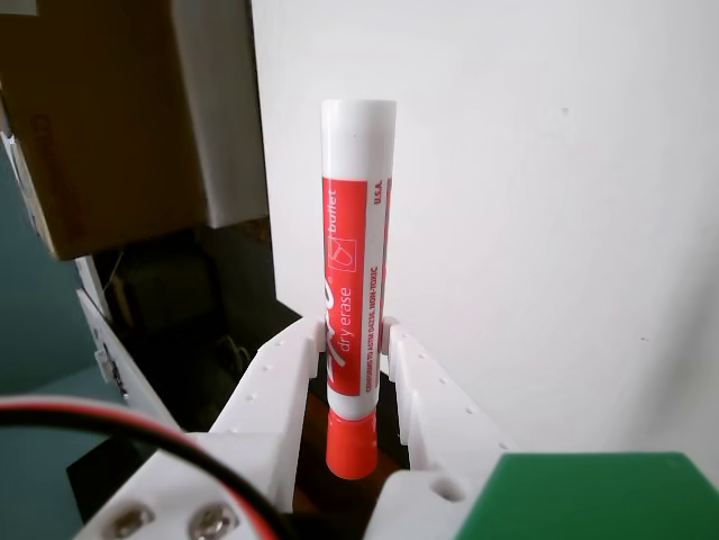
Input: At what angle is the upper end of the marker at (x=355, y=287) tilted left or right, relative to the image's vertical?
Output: 1° right
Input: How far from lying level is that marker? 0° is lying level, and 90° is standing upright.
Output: 2°
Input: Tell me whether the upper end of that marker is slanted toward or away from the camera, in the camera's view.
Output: toward the camera
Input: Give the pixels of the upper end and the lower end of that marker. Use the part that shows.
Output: (x=359, y=100) and (x=351, y=479)
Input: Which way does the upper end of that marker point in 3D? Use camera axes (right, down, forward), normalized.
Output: [0.02, -0.91, -0.41]
